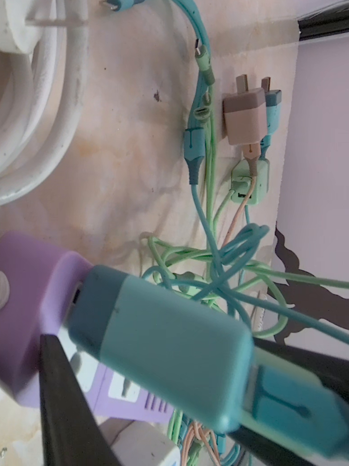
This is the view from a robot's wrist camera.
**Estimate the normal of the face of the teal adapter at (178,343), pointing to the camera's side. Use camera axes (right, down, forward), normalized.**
(-0.16, -0.37, -0.92)

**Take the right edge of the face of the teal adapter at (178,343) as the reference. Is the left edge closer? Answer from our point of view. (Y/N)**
N

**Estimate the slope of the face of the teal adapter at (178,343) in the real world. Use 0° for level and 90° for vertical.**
85 deg

